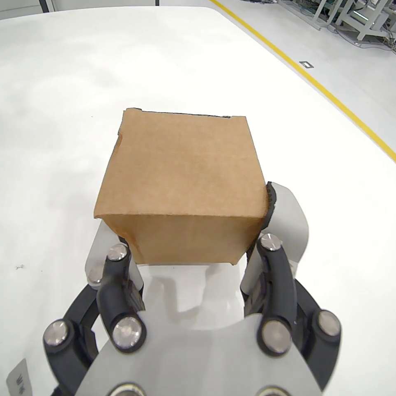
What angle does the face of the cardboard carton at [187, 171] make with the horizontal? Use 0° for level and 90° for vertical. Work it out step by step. Normal (right, down, forward): [0.05, -0.55, -0.84]
Up: [0.10, -0.49, -0.86]
Result: 4 degrees
